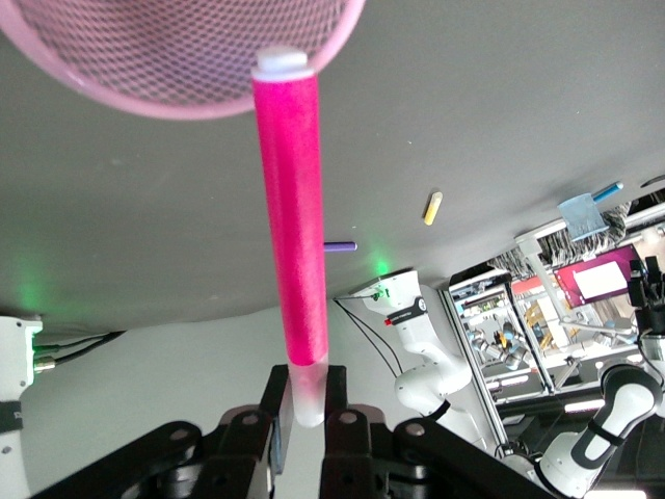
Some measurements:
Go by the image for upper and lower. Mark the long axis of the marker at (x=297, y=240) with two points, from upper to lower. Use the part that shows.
(x=282, y=46) and (x=313, y=426)
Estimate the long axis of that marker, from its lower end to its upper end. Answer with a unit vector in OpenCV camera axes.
(-0.01, -0.77, -0.64)
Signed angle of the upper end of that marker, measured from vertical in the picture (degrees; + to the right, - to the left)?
-5
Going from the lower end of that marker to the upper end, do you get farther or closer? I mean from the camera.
closer
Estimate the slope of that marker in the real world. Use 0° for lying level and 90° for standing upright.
33 degrees
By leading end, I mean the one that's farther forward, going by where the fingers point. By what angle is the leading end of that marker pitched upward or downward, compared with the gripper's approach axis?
down by 54 degrees
